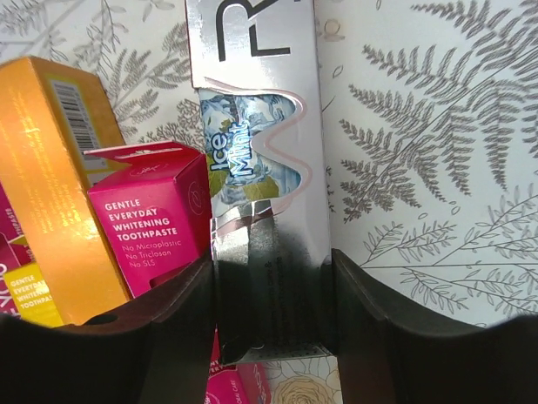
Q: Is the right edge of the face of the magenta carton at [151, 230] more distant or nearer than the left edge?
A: Nearer
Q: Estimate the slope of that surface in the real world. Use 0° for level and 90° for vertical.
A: 3°
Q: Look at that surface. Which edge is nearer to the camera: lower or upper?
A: Upper
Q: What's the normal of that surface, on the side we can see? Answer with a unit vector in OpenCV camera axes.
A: x=-0.16, y=0.21, z=-0.96
